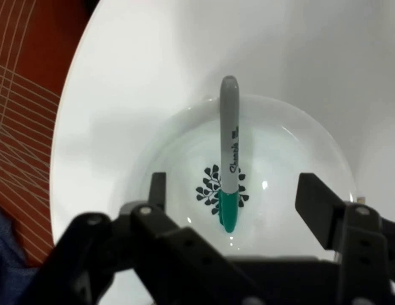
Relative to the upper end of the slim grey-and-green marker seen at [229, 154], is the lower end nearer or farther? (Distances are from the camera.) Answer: farther
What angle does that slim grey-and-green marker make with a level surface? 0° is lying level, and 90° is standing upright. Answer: 31 deg
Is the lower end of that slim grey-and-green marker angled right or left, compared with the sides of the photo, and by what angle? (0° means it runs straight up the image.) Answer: 1 deg left
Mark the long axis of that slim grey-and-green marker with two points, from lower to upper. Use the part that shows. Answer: [228, 232] and [230, 75]
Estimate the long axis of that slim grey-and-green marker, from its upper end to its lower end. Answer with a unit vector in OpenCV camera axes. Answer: [0.06, 0.77, 0.64]
